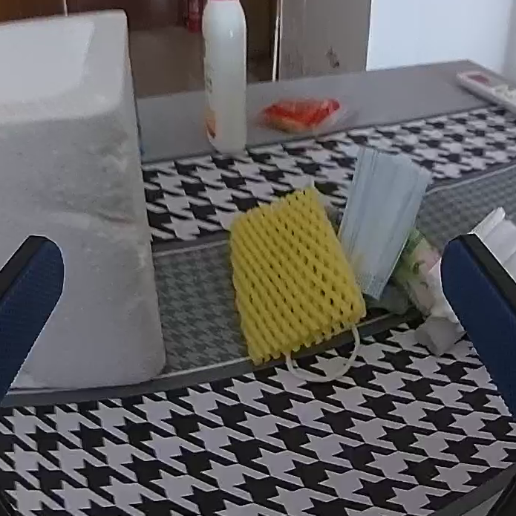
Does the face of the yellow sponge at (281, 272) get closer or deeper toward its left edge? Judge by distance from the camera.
Deeper

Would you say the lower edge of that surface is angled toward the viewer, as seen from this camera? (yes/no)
Yes

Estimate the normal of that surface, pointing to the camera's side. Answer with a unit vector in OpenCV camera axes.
(-0.42, -0.55, -0.72)

